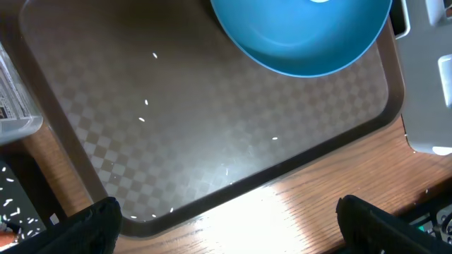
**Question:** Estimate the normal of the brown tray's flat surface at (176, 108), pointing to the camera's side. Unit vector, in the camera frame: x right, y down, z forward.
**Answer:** x=0.16, y=0.12, z=-0.98

